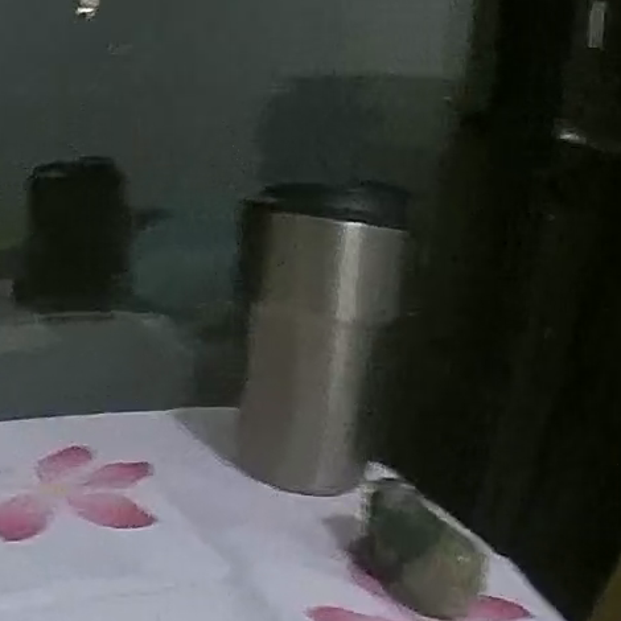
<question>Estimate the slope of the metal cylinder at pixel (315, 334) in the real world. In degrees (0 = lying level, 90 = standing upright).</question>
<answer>89°</answer>
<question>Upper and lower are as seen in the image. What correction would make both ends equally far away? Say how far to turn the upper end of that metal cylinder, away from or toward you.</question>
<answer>turn it away from me by 11°</answer>
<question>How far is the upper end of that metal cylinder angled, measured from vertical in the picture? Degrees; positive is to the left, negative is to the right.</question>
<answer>-7</answer>
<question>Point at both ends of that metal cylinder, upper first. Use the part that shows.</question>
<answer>(333, 179) and (292, 491)</answer>
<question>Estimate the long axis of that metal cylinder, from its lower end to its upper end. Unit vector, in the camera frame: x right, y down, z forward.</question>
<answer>(0.14, -0.98, -0.16)</answer>
